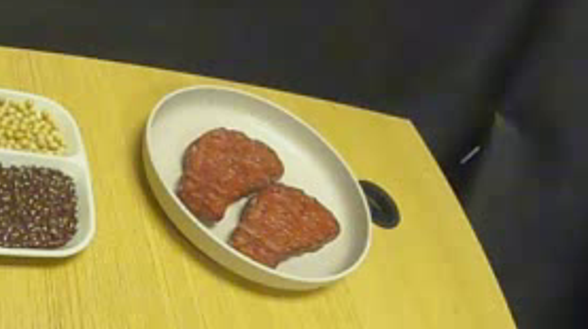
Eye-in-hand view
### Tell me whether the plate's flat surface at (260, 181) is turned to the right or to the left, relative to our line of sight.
Right.

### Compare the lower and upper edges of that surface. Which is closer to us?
Lower.

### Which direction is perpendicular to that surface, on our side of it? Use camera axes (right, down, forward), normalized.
[0.51, -0.66, -0.56]

